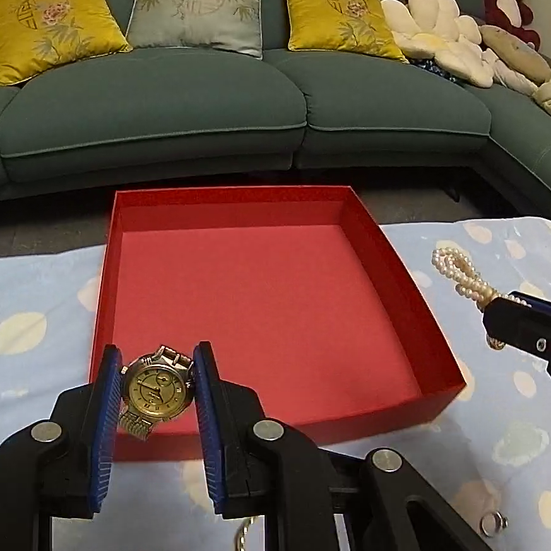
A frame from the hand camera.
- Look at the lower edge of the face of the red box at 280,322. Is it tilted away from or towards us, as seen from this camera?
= towards us
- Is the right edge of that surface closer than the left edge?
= no
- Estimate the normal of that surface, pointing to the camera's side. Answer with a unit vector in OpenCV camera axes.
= (0.14, -0.72, -0.68)
